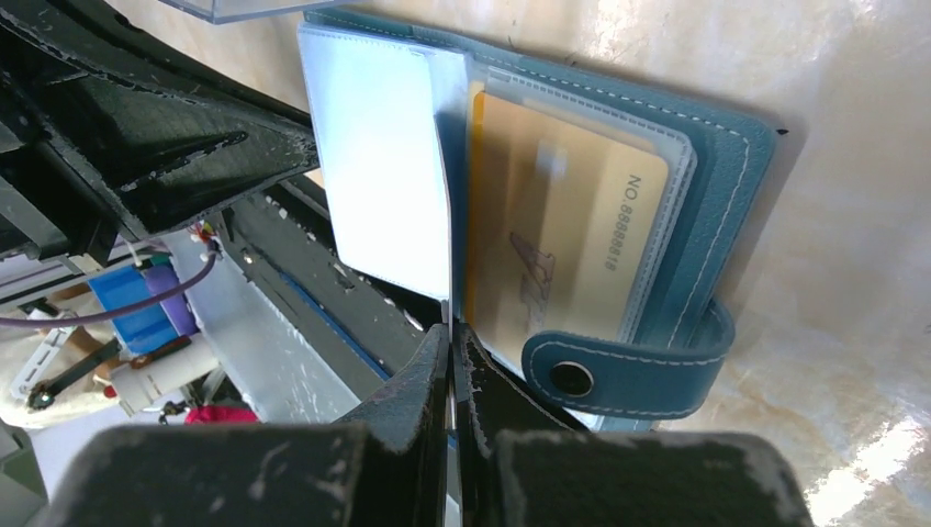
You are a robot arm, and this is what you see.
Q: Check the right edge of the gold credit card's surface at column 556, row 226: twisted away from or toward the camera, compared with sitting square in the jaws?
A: Toward.
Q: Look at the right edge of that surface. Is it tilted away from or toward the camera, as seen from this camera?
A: Toward.
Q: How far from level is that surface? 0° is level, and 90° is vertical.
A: 4 deg.
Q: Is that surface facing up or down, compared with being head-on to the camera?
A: Down.
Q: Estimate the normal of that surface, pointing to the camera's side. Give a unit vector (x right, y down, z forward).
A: [-0.72, 0.35, -0.60]
